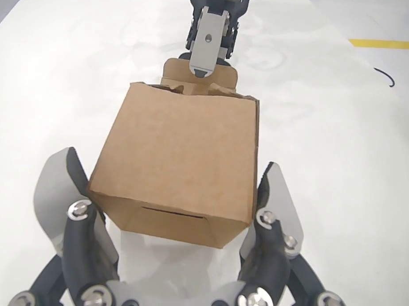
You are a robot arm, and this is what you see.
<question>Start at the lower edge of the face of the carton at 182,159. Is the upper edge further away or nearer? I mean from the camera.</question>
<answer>Further away</answer>
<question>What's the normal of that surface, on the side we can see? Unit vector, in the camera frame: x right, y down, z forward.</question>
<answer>x=0.09, y=-0.61, z=-0.79</answer>
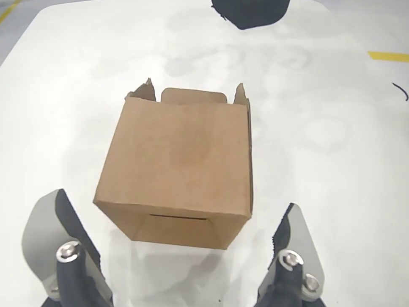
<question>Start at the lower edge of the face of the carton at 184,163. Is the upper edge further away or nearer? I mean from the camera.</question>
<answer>Further away</answer>
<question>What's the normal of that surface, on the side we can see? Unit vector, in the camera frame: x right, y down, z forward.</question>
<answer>x=0.06, y=-0.62, z=-0.78</answer>
